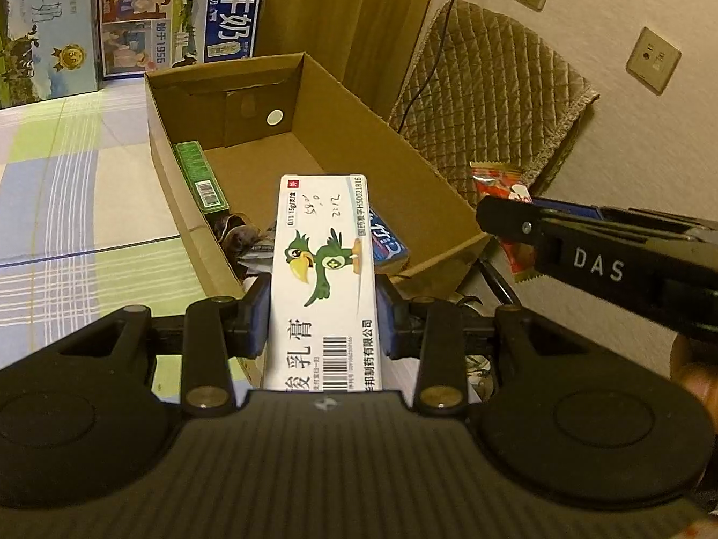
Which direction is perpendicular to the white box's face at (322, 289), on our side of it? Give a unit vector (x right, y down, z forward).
x=0.06, y=-0.47, z=-0.88
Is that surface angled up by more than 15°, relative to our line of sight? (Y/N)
Y
